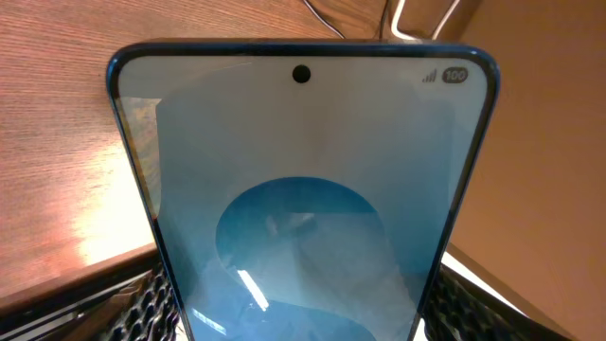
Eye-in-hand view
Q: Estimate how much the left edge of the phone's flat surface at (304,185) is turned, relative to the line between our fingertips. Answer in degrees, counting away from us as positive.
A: 1
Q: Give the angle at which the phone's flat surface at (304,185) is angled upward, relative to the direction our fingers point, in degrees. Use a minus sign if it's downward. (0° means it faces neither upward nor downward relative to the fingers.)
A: -2
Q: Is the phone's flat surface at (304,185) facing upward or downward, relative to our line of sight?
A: Down
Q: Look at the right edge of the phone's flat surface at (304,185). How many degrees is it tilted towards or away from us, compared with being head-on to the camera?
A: 1° towards
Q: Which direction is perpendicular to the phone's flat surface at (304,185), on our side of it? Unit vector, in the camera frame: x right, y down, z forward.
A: [-0.02, 0.47, -0.88]
